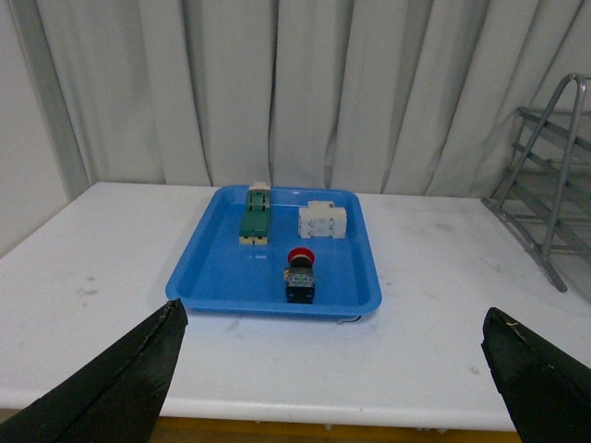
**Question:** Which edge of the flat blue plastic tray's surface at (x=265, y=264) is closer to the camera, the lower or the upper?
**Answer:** Lower.

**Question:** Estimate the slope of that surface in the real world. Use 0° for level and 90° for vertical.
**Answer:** 0 deg.

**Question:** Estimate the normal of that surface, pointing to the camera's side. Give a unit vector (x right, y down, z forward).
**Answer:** (0.04, -0.85, -0.52)

